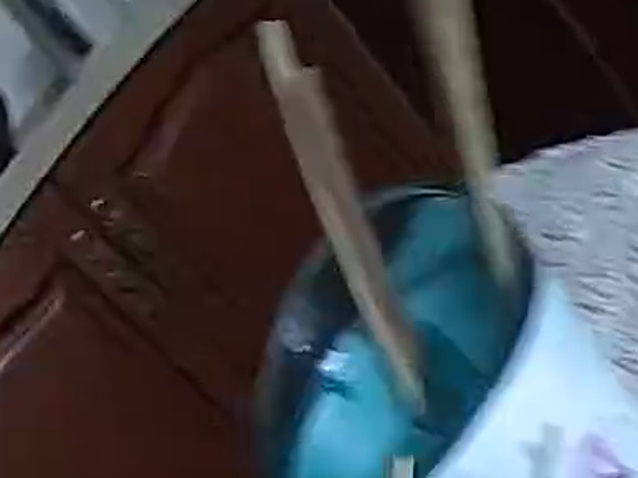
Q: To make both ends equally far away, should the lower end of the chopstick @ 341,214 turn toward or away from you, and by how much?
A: turn it away from me by 2°
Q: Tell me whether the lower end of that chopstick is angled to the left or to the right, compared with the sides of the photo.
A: right
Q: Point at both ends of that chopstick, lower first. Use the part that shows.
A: 425,408 and 273,15
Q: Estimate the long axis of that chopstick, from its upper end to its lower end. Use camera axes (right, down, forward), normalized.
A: [0.42, 0.91, -0.03]
